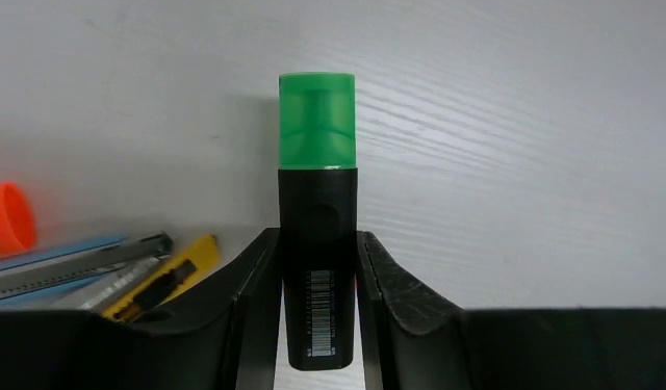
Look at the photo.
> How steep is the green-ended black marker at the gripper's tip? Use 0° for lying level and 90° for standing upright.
3°
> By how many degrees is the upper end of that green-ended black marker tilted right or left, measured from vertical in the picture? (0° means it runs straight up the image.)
1° left
